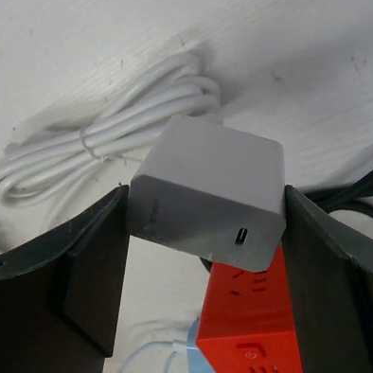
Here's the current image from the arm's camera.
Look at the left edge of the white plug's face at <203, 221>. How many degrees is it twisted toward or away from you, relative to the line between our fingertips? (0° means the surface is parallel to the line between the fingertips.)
7 deg away from me
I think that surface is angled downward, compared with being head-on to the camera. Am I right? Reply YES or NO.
YES
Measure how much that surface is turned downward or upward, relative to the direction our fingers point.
26 deg upward
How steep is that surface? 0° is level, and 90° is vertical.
9 deg
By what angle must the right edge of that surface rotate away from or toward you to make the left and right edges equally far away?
turn it 9 deg away from me
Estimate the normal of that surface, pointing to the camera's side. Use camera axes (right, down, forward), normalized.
[-0.17, 0.50, -0.85]
